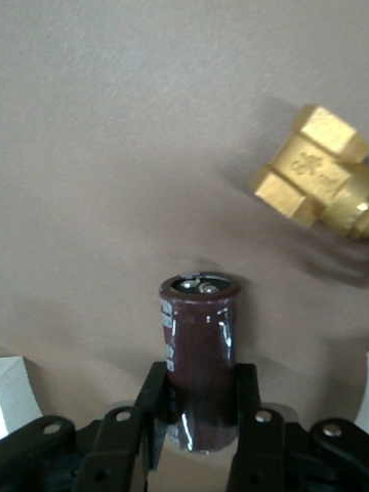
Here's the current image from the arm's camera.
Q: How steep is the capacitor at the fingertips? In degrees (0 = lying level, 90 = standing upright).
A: 3°.
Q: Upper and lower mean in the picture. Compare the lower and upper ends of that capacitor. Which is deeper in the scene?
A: Lower.
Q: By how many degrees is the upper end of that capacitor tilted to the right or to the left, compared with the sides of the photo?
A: Left by 1°.
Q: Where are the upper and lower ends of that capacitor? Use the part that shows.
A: 198,272 and 202,453
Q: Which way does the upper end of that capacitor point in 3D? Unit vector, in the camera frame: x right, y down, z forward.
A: (-0.03, -0.98, -0.17)
